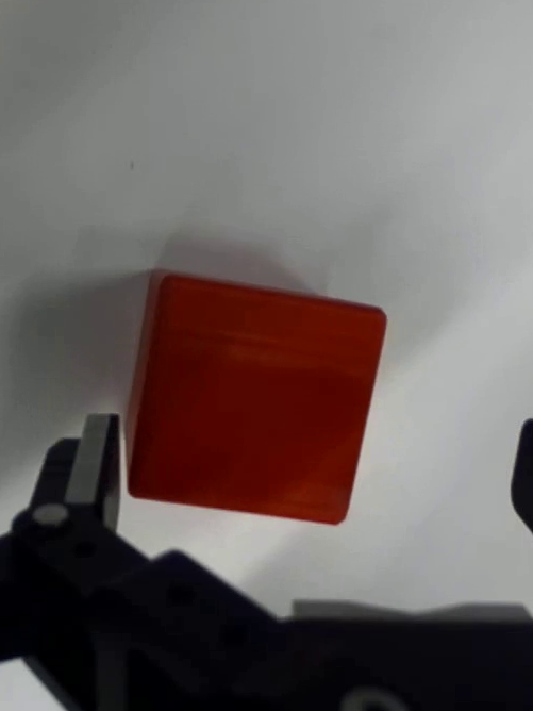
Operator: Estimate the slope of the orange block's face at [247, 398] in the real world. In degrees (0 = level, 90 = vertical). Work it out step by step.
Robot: Normal (right, down, forward): x=0.18, y=0.18, z=-0.97
Up: x=0.20, y=0.17, z=-0.97
Result: 2 deg
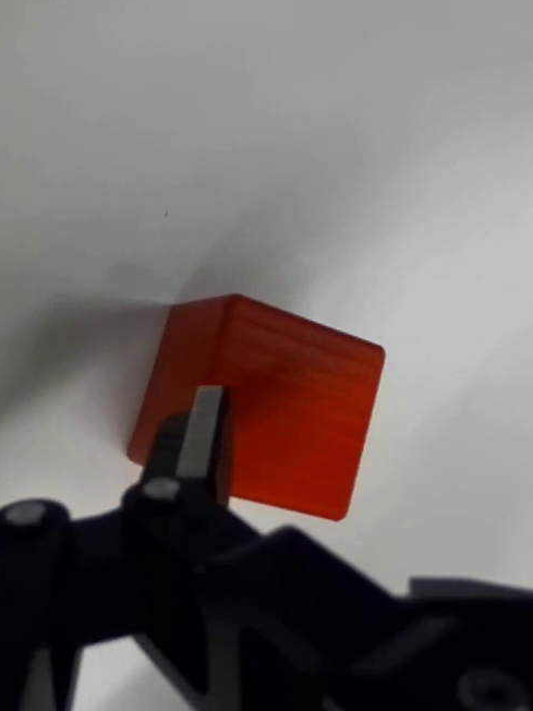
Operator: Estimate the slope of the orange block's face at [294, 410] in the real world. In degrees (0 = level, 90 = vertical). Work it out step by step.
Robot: Normal (right, down, forward): x=0.41, y=0.08, z=-0.91
Up: x=0.43, y=0.02, z=-0.90
Result: 4 deg
